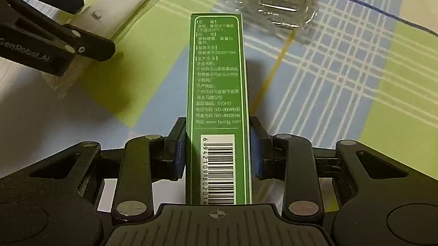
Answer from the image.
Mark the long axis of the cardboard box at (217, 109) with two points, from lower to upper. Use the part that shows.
(218, 204) and (215, 13)
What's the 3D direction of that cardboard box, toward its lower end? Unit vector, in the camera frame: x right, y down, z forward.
[0.02, 0.96, -0.29]
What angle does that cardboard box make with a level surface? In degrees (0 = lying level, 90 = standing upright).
5°.
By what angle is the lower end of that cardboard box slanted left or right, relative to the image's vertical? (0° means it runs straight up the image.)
Right by 1°.
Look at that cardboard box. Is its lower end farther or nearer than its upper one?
Nearer.
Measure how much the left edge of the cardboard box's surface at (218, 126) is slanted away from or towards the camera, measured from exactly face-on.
Away from the camera by 2°.
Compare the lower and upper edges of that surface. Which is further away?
The upper edge.
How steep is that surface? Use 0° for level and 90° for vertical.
9°.
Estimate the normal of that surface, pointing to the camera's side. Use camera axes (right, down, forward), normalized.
[-0.03, -0.29, -0.96]
